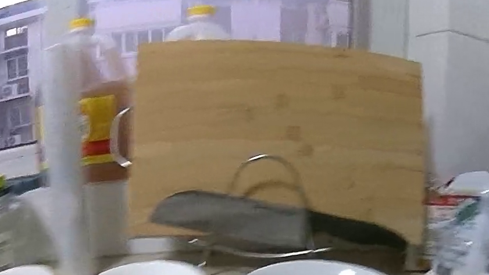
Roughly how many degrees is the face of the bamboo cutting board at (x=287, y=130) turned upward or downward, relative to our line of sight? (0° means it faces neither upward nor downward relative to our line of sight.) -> 15 degrees up.
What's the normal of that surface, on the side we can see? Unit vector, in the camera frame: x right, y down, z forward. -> x=0.04, y=-0.25, z=-0.97
